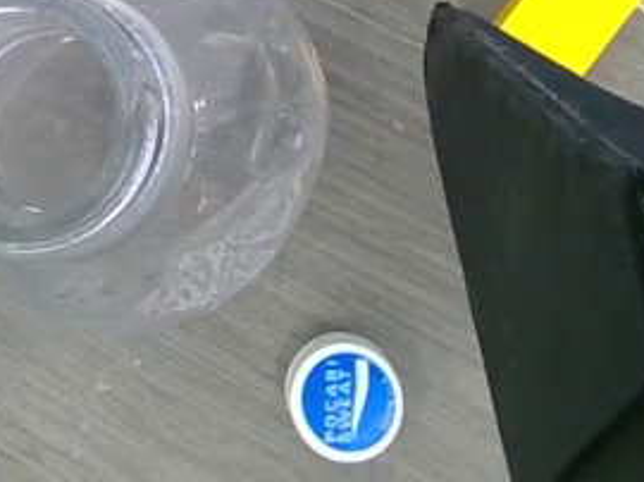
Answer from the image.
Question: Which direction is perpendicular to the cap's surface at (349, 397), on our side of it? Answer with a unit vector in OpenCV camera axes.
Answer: (0.06, 0.02, -1.00)

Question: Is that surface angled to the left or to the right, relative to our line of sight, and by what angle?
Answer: 5° to the right

